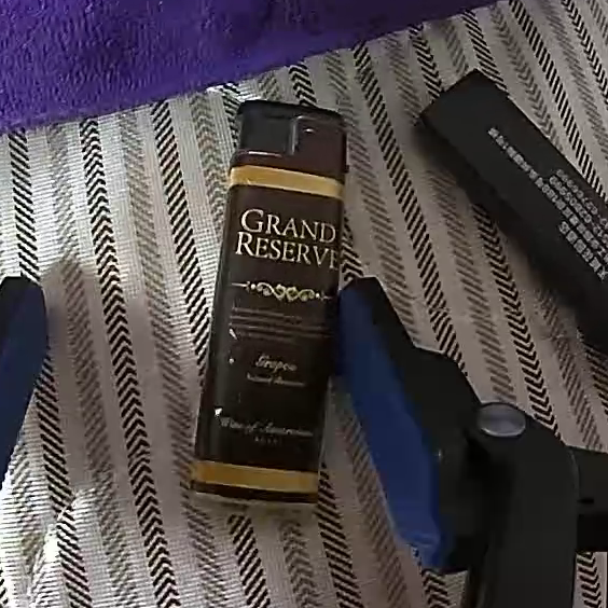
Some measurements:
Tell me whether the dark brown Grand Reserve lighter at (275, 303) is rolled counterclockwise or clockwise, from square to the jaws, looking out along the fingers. clockwise
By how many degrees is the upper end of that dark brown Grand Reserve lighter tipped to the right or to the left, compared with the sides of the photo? to the right by 6°
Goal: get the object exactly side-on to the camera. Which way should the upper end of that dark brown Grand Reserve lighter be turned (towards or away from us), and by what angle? turn it towards us by 11°
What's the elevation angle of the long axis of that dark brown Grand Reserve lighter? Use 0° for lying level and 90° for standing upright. 2°
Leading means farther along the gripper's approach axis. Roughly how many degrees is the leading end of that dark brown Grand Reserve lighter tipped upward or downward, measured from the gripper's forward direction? upward by 50°
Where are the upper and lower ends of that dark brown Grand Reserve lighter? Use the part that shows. (292, 104) and (252, 501)
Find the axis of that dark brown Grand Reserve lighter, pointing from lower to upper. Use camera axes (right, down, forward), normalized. [0.08, -0.98, 0.18]
